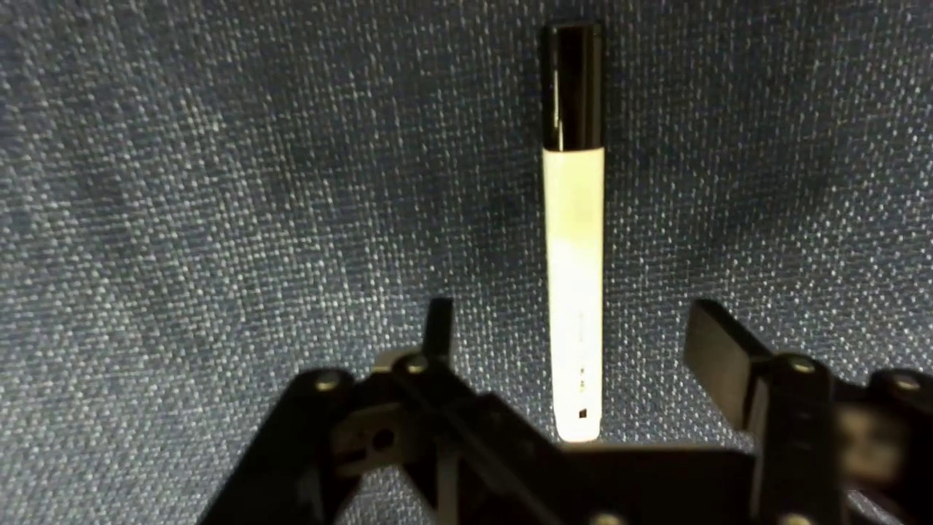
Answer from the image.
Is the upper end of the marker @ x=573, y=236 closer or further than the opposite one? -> Closer.
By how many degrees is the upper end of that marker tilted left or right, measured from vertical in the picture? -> Left by 1 degree.
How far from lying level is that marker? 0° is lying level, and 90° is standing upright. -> 1 degree.
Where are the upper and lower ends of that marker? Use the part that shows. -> x=569, y=22 and x=577, y=441
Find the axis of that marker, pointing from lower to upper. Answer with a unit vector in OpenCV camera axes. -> [-0.09, -0.93, -0.35]
